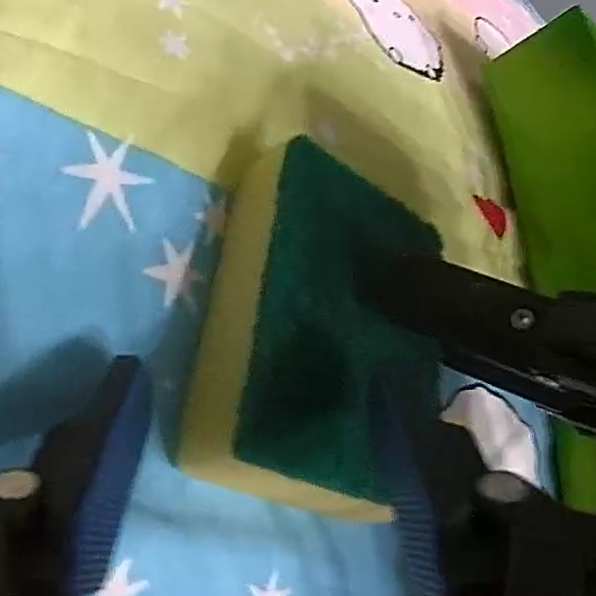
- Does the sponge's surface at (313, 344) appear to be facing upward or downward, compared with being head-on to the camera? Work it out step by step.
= Normal (right, down, forward): x=0.61, y=-0.31, z=-0.73
Result: Upward.
